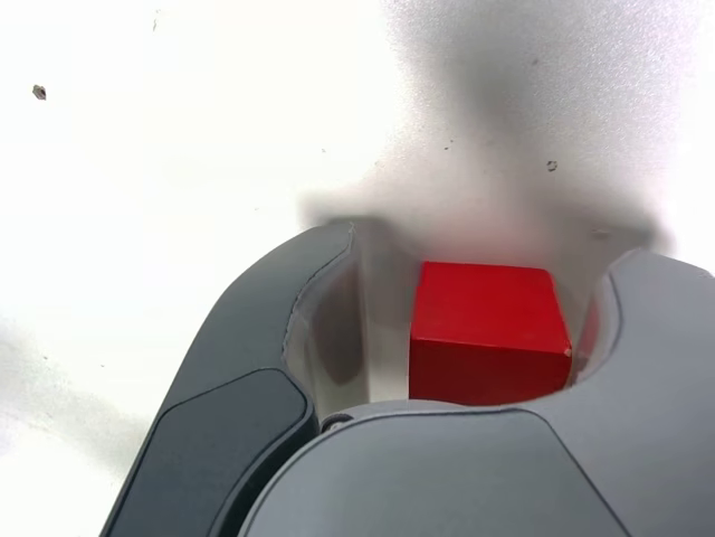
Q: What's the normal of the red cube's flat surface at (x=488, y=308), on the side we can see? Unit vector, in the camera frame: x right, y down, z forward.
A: [-0.05, -0.87, -0.49]
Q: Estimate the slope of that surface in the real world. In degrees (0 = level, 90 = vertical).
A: 87°.
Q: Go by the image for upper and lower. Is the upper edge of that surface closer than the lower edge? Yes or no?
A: No.
